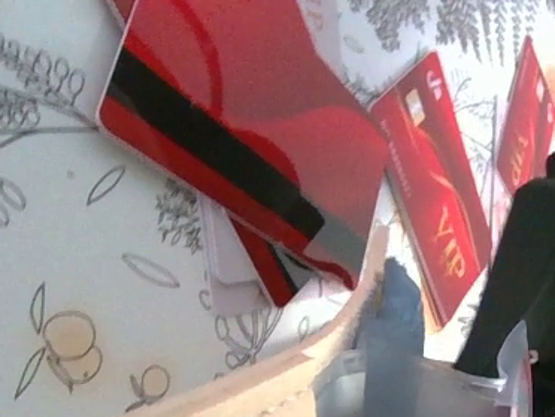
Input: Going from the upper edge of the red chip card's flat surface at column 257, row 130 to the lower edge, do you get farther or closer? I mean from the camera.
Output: closer
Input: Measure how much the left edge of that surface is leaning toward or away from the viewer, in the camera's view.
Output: toward by 48 degrees
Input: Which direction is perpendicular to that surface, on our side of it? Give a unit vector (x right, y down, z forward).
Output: [0.75, -0.10, -0.66]
